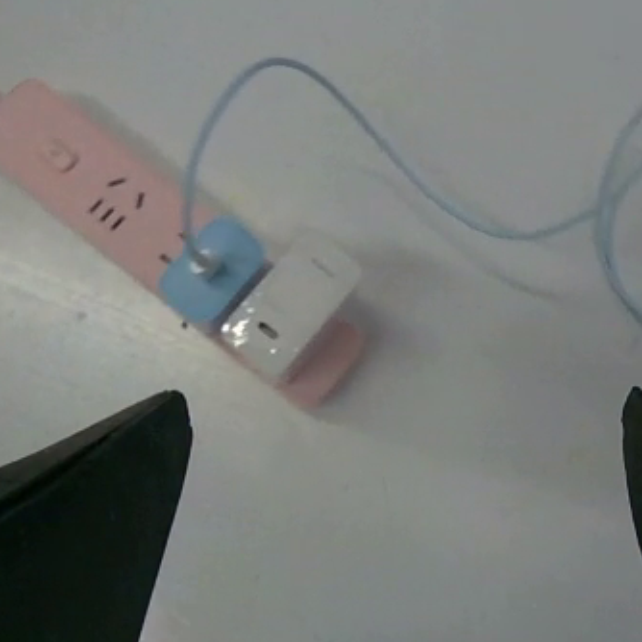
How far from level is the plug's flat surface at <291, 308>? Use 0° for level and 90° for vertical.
0 degrees
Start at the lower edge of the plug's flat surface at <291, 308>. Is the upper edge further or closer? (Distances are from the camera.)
further
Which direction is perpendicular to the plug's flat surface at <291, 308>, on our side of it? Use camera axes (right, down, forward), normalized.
[-0.03, -0.18, -0.98]
